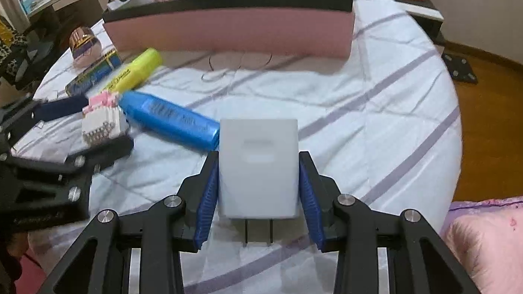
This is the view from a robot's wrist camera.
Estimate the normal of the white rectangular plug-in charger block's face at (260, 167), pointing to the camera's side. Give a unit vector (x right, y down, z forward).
(-0.05, -0.33, -0.94)
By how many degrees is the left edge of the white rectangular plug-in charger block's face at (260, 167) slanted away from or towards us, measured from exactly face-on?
Away by 3°
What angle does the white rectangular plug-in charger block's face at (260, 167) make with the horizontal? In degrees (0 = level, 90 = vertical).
12°
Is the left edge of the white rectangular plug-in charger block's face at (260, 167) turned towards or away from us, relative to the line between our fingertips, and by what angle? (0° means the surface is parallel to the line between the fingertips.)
Away by 4°
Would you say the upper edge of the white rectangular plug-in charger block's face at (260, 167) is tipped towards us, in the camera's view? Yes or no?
No
